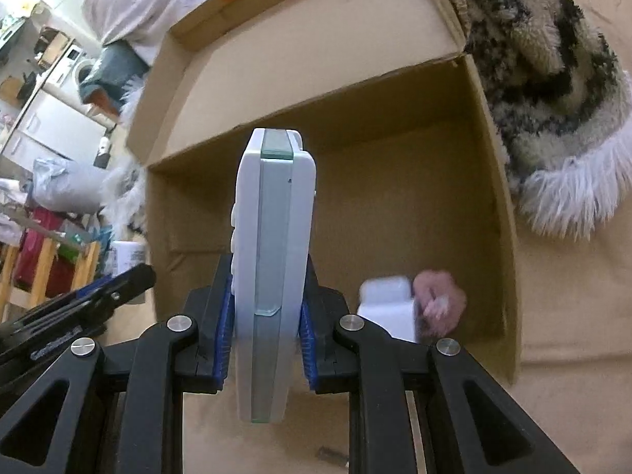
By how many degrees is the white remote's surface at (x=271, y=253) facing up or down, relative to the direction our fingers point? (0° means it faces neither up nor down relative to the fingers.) 1° up
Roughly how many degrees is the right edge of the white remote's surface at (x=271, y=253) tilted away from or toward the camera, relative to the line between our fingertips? 0°
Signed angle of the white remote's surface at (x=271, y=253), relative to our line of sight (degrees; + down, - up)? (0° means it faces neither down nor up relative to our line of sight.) 27
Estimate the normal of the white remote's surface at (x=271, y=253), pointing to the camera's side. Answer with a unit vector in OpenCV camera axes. (0.14, 0.40, -0.91)
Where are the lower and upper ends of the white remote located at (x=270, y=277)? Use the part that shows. (x=259, y=422) and (x=280, y=129)
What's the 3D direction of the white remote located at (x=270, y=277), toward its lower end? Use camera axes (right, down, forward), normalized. (-0.10, 0.91, 0.40)
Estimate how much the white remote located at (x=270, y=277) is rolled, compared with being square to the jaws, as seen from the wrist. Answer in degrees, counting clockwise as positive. 3
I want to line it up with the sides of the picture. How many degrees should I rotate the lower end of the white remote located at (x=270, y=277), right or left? Turn it 4° right
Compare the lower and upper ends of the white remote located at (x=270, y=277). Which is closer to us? The upper end
